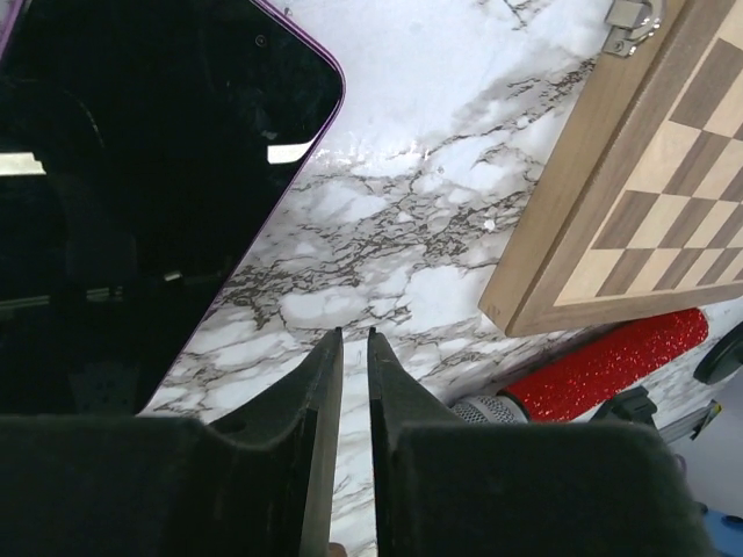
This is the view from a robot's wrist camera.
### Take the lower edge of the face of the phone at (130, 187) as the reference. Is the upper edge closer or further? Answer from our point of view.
closer

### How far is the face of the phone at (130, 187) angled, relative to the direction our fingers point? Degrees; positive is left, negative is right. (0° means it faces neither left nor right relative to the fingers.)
-26

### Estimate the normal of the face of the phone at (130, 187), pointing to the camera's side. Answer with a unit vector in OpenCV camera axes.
[0.43, 0.58, -0.69]

